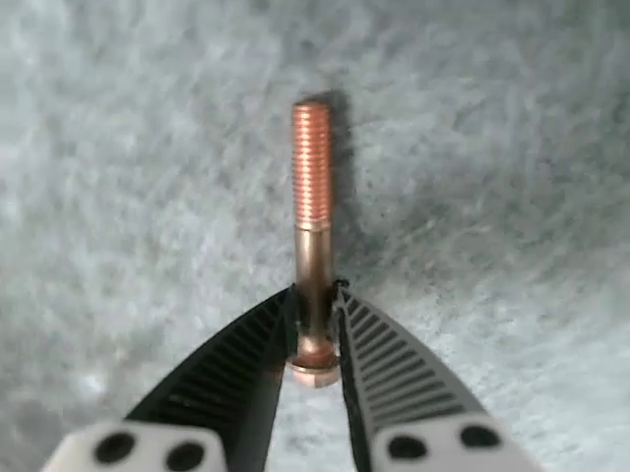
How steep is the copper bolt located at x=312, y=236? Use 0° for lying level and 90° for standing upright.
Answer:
11 degrees.
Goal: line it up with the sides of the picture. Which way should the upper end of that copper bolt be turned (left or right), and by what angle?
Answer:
Turn it right by 1 degree.
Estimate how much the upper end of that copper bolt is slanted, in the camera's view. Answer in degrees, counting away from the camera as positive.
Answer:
-23
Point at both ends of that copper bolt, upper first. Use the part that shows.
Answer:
x=310, y=101 and x=315, y=372
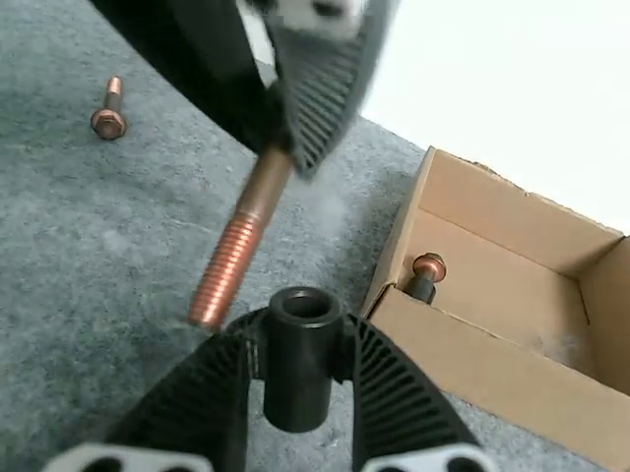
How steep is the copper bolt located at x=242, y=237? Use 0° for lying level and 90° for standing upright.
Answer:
31 degrees.
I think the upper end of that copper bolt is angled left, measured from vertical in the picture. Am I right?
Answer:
No.
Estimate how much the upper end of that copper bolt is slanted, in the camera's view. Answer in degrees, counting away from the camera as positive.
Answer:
16
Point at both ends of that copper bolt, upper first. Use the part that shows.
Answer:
x=282, y=151 and x=199, y=326
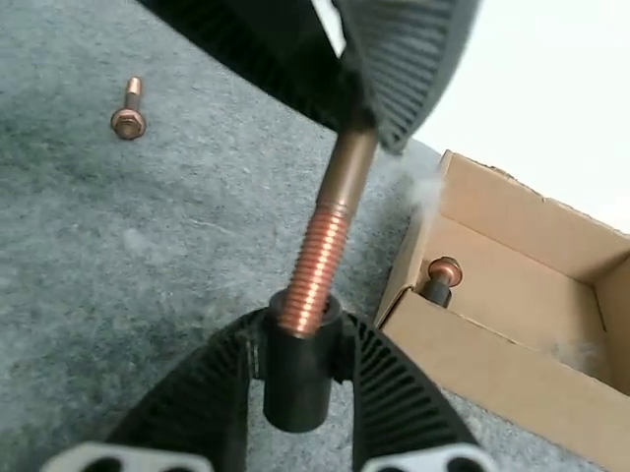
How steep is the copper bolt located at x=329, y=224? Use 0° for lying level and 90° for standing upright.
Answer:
41 degrees.
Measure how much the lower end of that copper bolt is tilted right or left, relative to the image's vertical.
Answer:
Left by 18 degrees.
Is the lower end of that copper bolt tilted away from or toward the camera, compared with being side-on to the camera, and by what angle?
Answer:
Toward the camera by 12 degrees.
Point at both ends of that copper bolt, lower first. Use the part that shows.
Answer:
x=293, y=336 and x=366, y=111
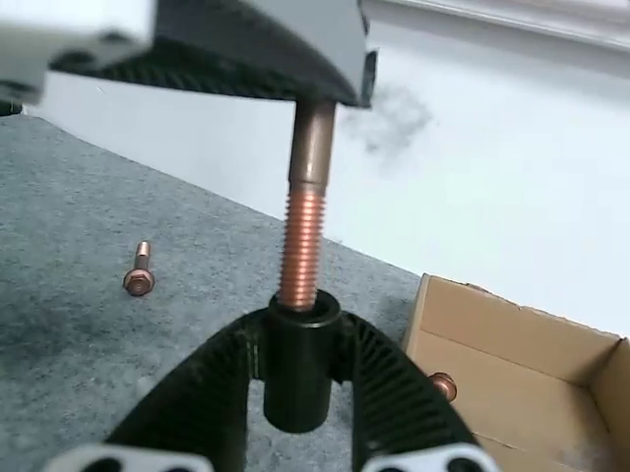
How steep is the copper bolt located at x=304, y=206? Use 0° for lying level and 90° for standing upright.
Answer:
72 degrees.
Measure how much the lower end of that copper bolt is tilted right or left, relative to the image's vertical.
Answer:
Left by 6 degrees.
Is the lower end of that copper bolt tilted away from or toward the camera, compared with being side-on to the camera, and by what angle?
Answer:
Away from the camera by 3 degrees.
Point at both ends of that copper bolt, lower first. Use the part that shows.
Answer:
x=294, y=310 and x=315, y=100
